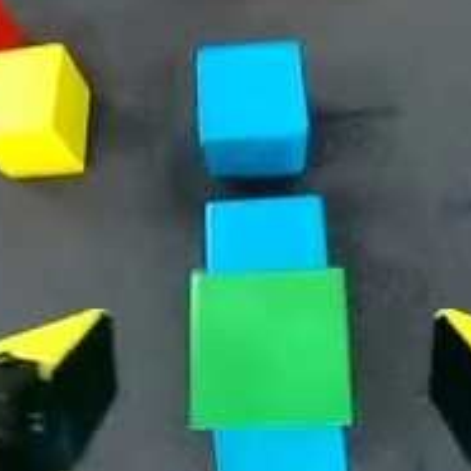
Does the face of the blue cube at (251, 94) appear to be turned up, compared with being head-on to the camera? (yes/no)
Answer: Yes
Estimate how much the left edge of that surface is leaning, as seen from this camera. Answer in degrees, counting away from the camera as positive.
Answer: 4
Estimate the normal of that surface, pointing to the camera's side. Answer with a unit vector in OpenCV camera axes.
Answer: [-0.09, -0.17, -0.98]
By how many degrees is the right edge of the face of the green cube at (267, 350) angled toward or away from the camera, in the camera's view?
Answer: Toward the camera by 2 degrees
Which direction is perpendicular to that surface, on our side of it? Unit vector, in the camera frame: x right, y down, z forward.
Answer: [-0.09, -0.23, -0.97]
